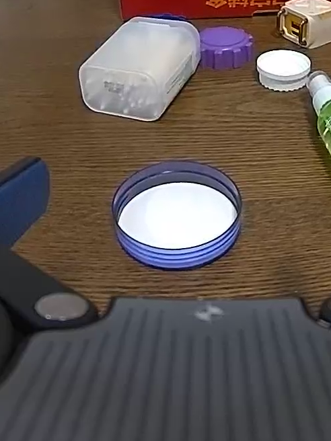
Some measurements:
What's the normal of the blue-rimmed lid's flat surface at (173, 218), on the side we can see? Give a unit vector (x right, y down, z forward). [-0.19, -0.67, -0.72]
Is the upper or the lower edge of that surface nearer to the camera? Lower
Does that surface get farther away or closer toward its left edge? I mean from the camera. Farther away
